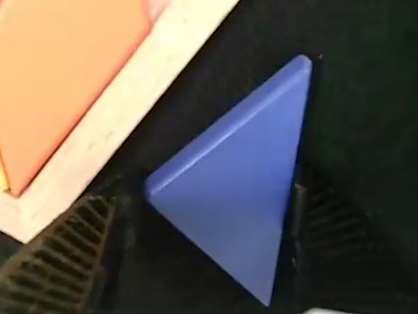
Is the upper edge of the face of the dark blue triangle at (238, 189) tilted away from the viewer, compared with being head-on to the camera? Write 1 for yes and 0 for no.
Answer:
0
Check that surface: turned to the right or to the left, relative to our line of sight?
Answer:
Right.
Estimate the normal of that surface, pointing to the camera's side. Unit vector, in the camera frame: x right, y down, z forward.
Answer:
[0.13, 0.49, -0.86]
